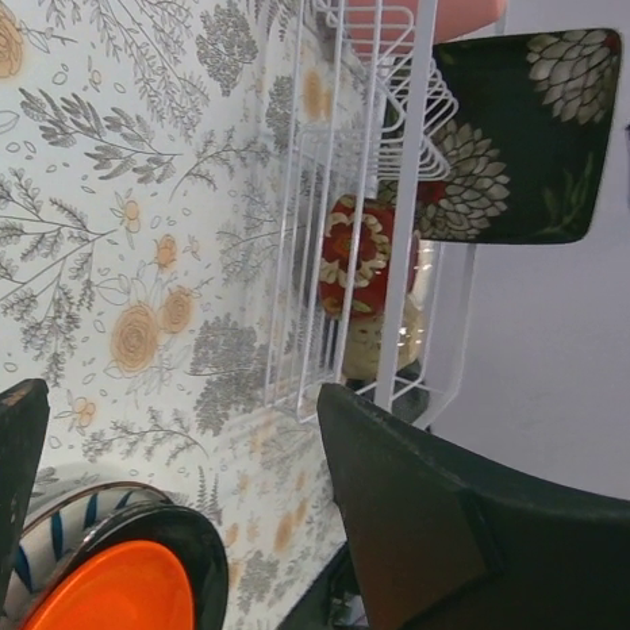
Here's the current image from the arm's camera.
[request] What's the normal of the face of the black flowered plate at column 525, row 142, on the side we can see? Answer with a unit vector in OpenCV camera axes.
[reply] (-0.40, 0.19, -0.90)
